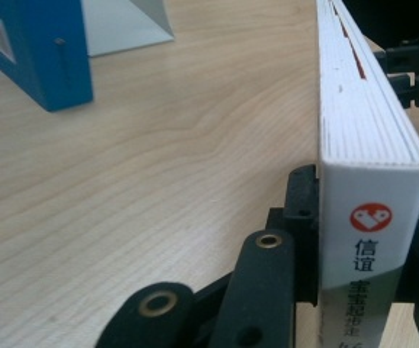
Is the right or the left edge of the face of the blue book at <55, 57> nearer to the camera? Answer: The left edge
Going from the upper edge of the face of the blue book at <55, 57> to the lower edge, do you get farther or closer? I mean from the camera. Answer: Farther
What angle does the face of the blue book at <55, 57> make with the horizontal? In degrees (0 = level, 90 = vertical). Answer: 90 degrees
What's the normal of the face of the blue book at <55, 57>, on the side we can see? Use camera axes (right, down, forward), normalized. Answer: [0.63, 0.67, -0.38]
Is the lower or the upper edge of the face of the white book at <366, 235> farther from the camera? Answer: The lower edge
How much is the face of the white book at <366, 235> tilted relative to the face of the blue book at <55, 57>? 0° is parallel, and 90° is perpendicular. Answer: 59 degrees
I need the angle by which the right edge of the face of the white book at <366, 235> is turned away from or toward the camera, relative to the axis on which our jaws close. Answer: 1 degree toward the camera
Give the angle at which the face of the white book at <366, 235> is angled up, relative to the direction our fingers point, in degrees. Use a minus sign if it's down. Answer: -16
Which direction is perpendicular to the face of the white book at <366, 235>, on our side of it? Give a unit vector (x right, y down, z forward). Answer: [-0.26, 0.55, -0.79]
